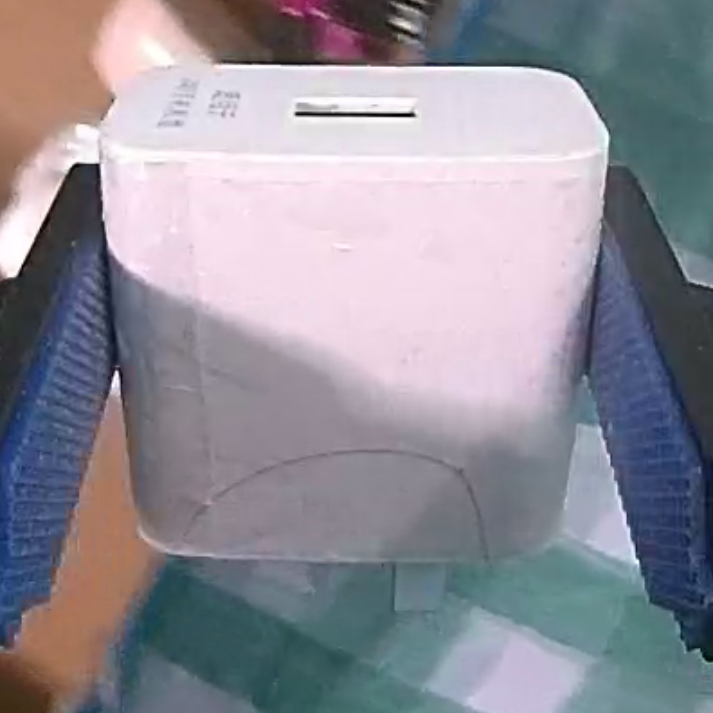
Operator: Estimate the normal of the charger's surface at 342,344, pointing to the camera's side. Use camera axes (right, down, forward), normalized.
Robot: (0.00, 0.53, -0.85)
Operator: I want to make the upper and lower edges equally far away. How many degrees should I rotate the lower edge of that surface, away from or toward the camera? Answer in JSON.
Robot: {"turn": "toward", "degrees": 31}
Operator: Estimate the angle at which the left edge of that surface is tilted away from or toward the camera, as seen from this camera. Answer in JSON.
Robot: {"direction": "away", "degrees": 1}
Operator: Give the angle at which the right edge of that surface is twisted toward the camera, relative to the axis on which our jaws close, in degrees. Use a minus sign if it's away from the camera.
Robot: 1
